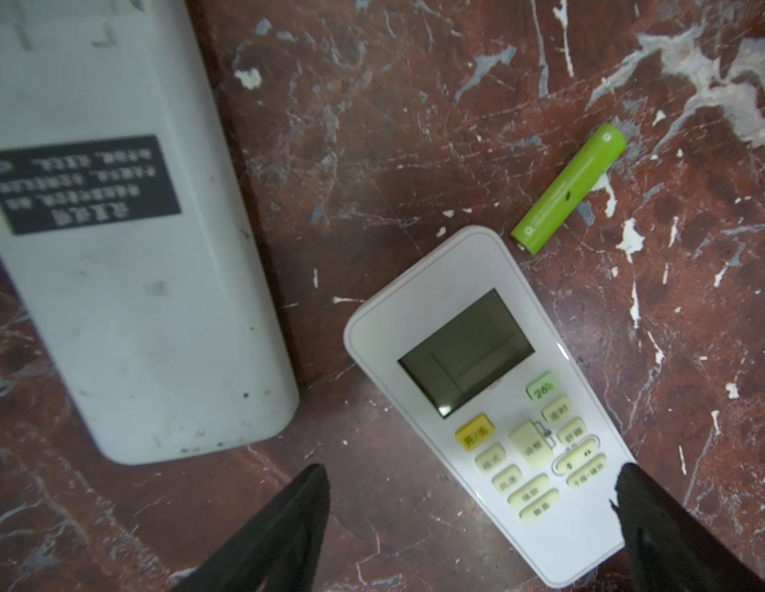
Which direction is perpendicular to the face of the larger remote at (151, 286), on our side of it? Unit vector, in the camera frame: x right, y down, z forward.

x=-0.11, y=0.26, z=-0.96

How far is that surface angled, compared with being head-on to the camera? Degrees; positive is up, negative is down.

-17

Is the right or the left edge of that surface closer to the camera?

Right

